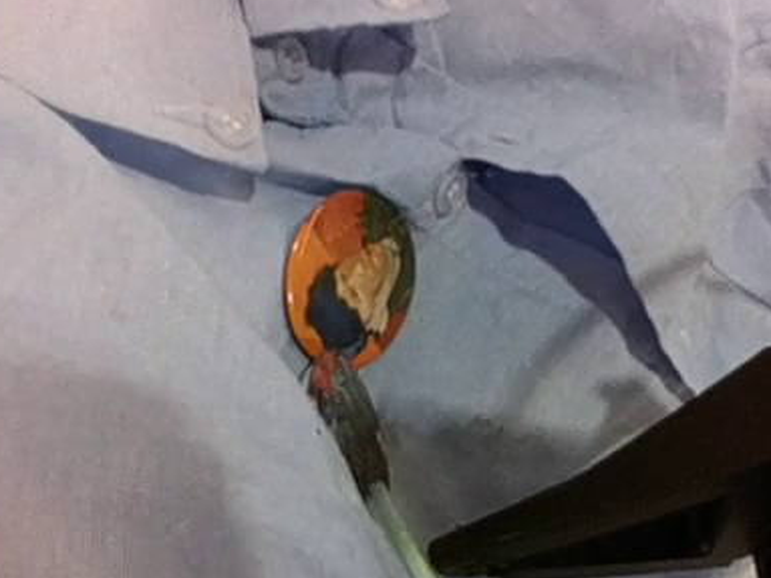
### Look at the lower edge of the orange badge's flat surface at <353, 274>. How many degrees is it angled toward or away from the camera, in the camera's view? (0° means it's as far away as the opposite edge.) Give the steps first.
Normal (right, down, forward): (0.58, -0.09, -0.81)
Result: 7° toward the camera

